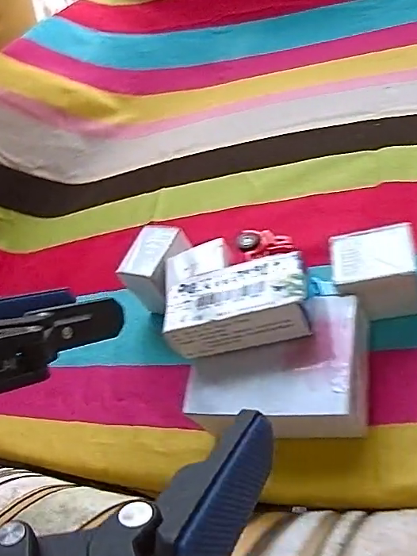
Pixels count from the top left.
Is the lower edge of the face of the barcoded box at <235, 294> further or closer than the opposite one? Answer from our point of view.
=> Closer
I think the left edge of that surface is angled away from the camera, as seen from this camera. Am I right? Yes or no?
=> Yes
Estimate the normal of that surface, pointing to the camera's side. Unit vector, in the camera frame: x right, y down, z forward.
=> (-0.44, -0.62, -0.65)
